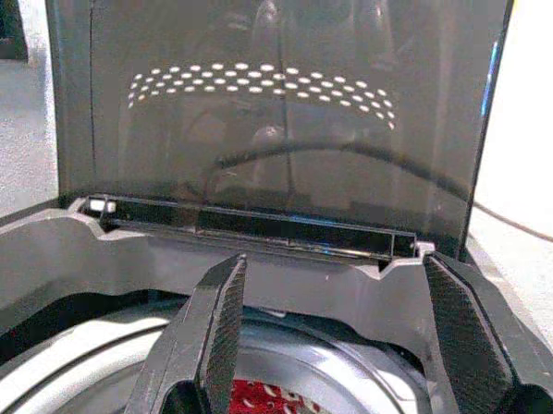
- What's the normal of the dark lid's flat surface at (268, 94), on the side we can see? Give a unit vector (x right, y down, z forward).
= [-0.23, 0.28, -0.93]
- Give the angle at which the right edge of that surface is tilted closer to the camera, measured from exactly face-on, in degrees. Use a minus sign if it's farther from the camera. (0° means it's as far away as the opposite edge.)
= 15
